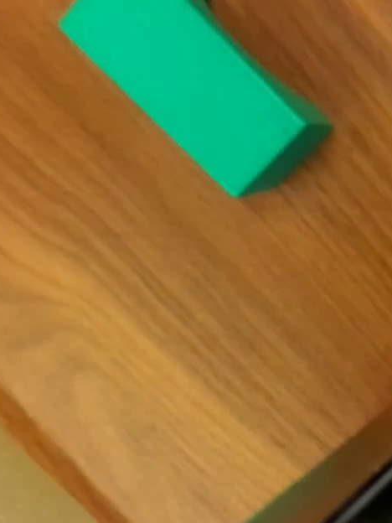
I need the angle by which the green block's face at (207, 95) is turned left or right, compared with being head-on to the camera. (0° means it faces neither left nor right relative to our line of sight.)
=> 26 degrees left
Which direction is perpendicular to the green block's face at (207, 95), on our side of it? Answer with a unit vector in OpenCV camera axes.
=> [-0.46, 0.22, -0.86]
